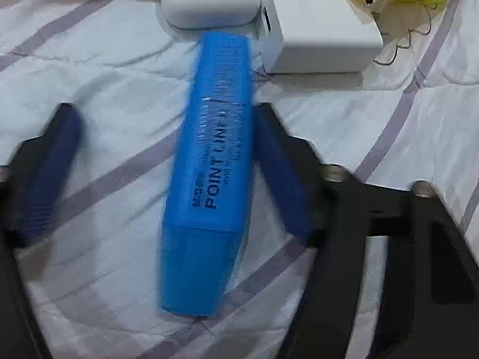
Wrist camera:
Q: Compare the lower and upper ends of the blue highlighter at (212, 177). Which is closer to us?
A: Lower
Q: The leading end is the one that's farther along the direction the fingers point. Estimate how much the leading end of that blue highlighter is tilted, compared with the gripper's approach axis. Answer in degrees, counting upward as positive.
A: 38
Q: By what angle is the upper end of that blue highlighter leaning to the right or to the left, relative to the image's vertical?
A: Right by 8 deg
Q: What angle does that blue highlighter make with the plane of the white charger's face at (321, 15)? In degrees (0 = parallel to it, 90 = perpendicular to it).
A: 3 deg
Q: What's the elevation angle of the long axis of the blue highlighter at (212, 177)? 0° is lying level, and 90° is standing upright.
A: 2 deg
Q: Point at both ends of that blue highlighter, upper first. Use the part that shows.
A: (227, 31) and (188, 317)
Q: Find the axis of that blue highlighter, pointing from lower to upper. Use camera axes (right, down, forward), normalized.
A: (0.08, -0.98, 0.19)
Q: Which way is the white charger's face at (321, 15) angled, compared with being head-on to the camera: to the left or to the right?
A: Right
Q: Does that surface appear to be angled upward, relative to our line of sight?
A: Yes
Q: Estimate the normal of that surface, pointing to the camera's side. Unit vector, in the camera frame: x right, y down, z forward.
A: (0.25, -0.11, -0.96)
